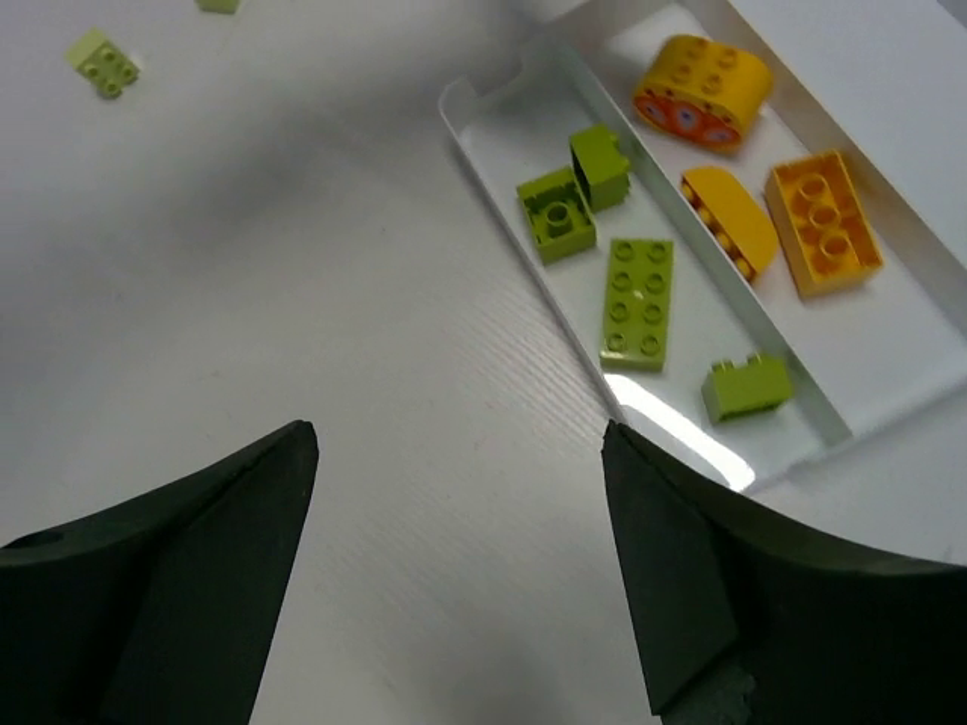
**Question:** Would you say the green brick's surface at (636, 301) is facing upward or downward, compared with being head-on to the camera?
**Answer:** Up.

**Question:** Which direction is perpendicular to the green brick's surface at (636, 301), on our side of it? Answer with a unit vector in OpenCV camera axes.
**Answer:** x=-0.24, y=-0.25, z=-0.94

